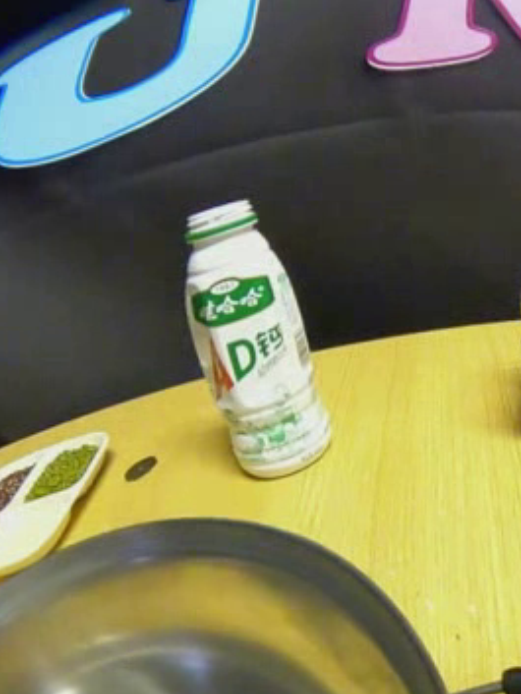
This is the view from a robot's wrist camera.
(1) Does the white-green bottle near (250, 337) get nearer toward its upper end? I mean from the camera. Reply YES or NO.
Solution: YES
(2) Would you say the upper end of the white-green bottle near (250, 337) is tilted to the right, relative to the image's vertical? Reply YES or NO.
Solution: NO
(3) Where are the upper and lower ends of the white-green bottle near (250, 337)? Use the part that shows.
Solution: (220, 205) and (293, 472)
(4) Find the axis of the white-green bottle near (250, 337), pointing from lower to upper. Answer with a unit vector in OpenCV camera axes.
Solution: (-0.29, -0.94, -0.21)
